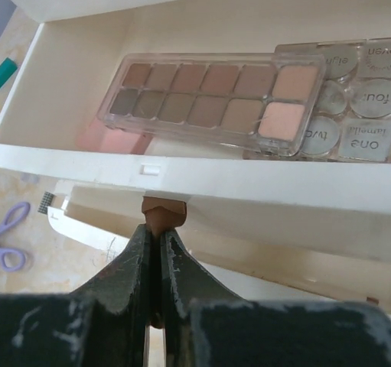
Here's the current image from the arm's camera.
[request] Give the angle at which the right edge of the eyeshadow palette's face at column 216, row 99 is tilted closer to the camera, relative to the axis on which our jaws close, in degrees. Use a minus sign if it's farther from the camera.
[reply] 27
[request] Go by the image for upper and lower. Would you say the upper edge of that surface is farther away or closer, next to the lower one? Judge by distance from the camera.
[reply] Farther away
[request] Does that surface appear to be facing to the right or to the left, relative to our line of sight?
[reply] Left
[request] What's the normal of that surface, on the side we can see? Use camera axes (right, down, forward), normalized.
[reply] x=-0.38, y=-0.34, z=-0.86
